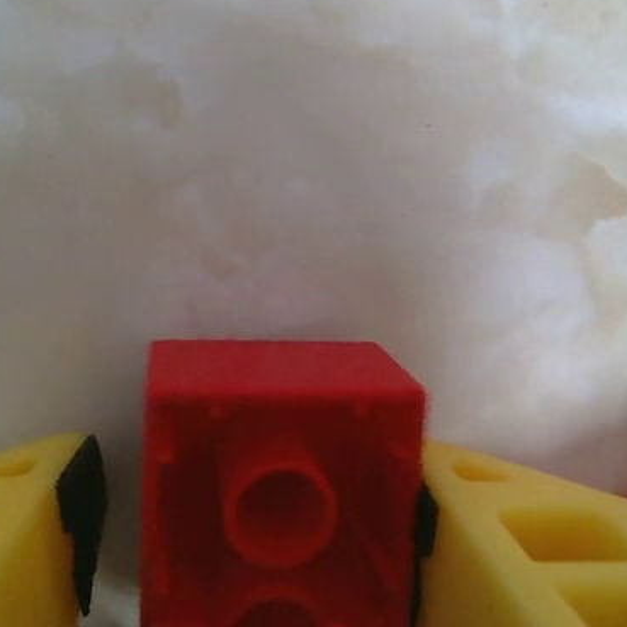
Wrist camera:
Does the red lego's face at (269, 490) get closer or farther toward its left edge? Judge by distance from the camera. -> Closer
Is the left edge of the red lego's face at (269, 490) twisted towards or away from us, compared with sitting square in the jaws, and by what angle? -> Towards by 6°
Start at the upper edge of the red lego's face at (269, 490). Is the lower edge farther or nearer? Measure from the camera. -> Farther
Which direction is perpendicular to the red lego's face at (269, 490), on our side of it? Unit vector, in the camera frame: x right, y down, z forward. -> [0.20, 0.20, -0.96]
